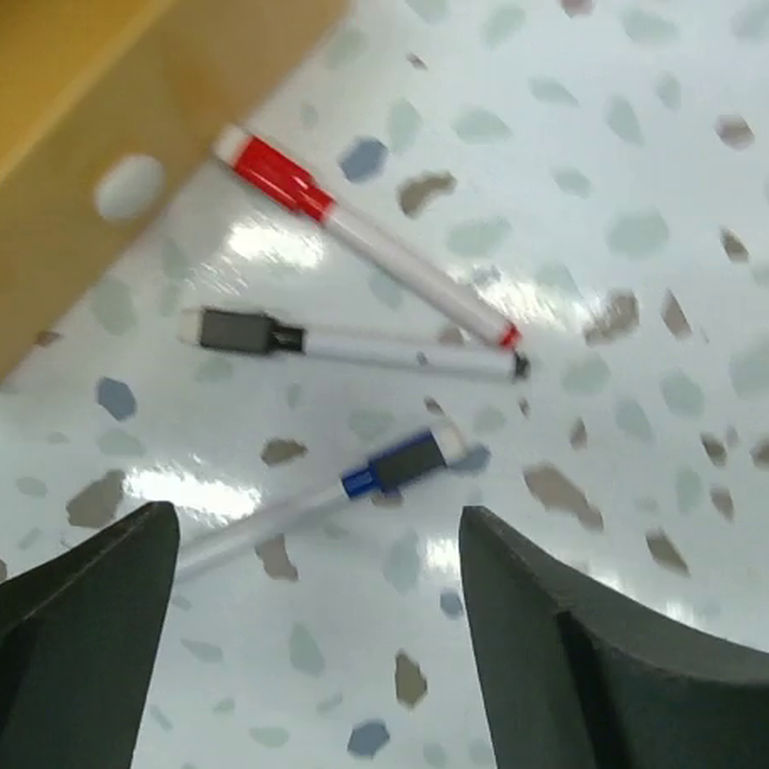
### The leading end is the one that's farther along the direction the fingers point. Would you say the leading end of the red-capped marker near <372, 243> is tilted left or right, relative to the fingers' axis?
left

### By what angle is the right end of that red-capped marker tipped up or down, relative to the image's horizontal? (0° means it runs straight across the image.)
down by 35°

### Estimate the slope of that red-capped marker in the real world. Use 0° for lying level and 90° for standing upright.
5°

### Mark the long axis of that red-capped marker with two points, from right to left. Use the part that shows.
<517, 345> and <219, 137>

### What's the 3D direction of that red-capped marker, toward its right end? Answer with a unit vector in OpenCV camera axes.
[0.82, 0.56, 0.10]

